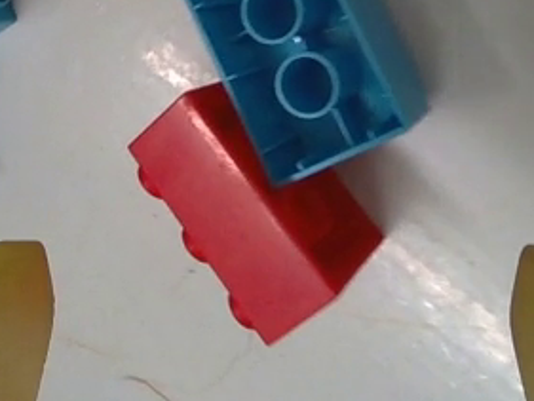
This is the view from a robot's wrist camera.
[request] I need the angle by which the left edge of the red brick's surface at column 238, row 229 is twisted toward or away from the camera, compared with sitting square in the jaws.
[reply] away from the camera by 23 degrees
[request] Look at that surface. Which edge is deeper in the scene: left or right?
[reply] the left edge
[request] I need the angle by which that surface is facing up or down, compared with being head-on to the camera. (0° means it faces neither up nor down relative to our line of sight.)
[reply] down by 19 degrees
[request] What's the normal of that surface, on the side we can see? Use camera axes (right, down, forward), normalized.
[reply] (-0.41, 0.27, -0.87)
